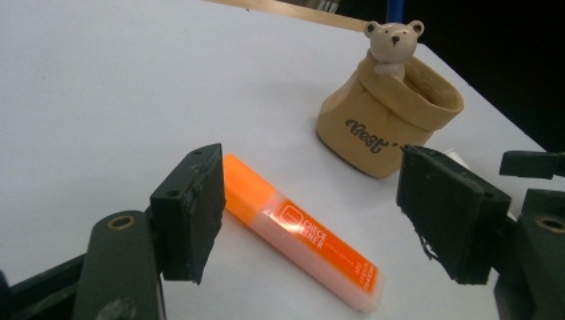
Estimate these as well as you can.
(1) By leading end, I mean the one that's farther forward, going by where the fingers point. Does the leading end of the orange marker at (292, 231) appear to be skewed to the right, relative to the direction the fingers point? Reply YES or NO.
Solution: NO
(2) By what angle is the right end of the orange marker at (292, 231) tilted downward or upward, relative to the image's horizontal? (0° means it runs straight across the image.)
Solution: 38° down
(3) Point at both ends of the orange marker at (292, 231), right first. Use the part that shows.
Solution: (381, 301) and (214, 169)
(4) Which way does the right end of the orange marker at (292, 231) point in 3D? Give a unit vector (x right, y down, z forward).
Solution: (0.79, 0.61, -0.07)
